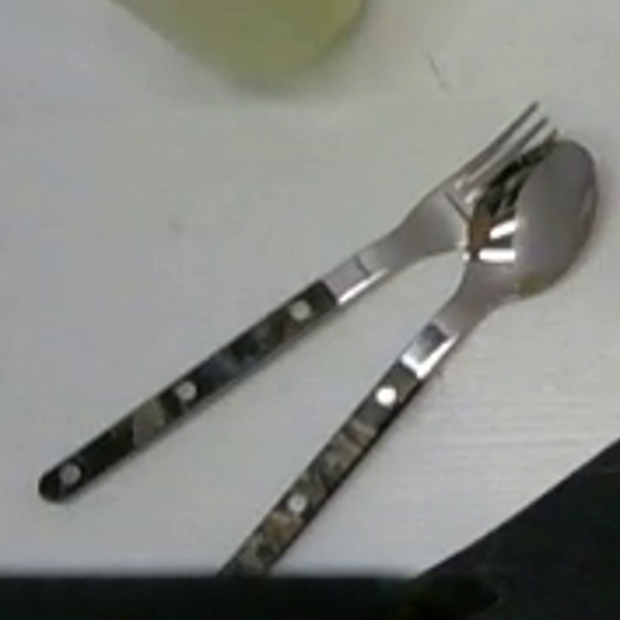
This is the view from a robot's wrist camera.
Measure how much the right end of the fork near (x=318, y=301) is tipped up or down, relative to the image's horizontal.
36 degrees up.
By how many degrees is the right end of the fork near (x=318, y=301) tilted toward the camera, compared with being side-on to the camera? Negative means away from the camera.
5
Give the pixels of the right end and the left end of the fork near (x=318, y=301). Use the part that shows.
(x=555, y=130) and (x=45, y=498)
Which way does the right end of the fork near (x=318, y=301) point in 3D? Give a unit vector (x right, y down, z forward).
[0.79, -0.60, -0.08]
